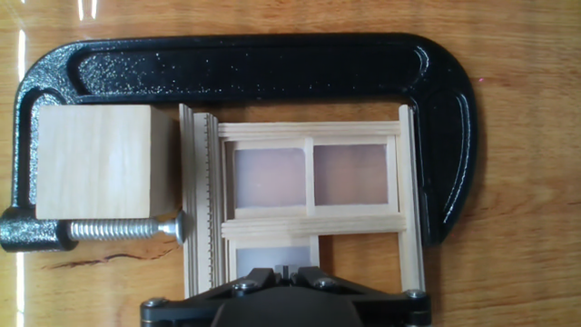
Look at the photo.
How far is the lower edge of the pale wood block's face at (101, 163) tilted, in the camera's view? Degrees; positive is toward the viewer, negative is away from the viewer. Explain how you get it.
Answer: Normal (right, down, forward): (0.01, -0.04, -1.00)
Result: 2
